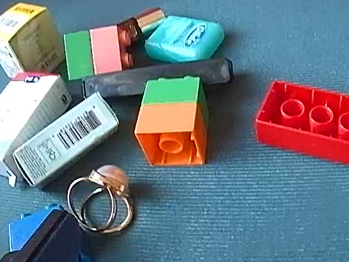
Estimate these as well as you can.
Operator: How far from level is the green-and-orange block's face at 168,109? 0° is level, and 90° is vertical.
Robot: 3°
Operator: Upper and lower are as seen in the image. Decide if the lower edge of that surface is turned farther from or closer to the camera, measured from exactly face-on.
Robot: Closer to the camera
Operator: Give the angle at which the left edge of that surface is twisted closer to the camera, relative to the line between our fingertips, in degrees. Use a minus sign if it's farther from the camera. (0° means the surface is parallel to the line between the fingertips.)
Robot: -7
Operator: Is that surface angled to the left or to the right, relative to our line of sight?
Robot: To the left
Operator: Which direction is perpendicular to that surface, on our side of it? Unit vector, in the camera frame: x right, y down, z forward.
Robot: (-0.23, -0.59, -0.77)
